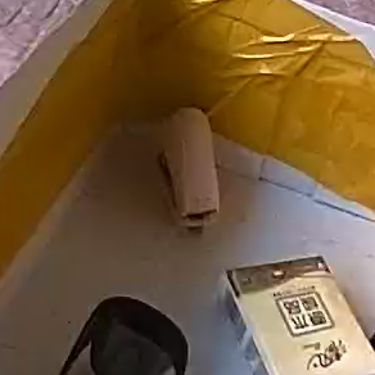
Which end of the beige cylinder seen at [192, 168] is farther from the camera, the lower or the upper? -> upper
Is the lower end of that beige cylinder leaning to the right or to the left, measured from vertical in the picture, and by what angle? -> right by 9°
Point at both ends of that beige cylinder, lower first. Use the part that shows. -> [202, 228] and [183, 107]
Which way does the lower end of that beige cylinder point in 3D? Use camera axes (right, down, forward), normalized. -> (0.16, 0.95, -0.25)
